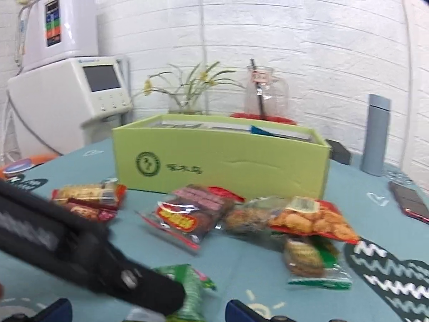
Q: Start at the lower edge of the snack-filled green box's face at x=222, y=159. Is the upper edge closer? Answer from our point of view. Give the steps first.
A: Normal (right, down, forward): (-0.24, 0.25, -0.94)
Result: Yep
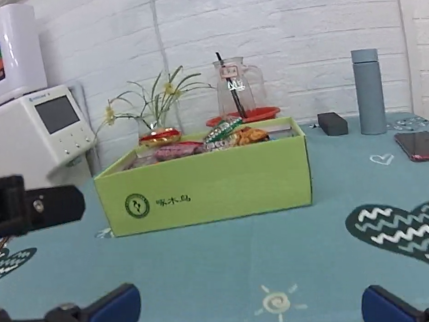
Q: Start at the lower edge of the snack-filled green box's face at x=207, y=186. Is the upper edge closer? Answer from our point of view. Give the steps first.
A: Normal (right, down, forward): (-0.13, 0.28, -0.95)
Result: Yep
